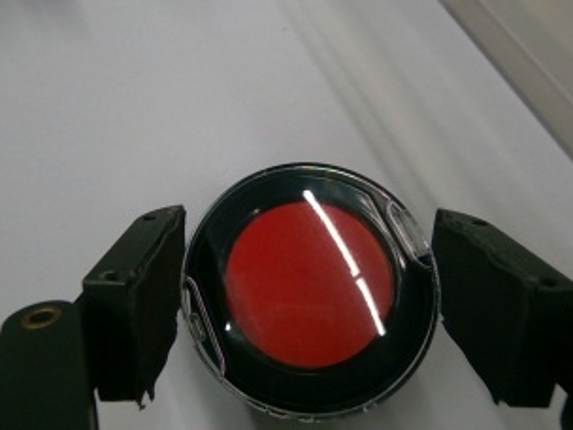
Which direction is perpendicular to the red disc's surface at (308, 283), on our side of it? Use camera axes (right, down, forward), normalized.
[0.01, -0.35, -0.94]
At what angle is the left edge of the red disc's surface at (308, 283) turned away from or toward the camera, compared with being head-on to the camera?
toward the camera by 4°
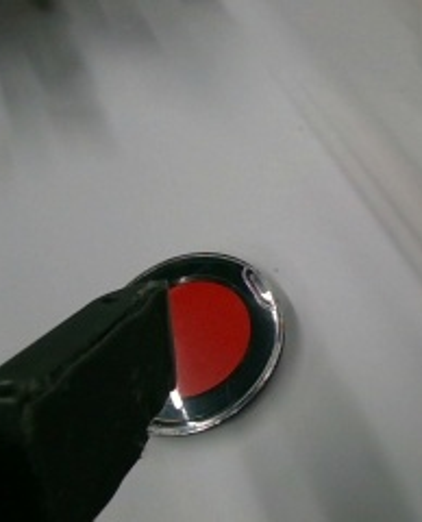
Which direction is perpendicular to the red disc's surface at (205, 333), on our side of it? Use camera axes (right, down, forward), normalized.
[-0.31, -0.52, -0.80]
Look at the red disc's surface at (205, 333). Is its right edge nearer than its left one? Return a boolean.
true
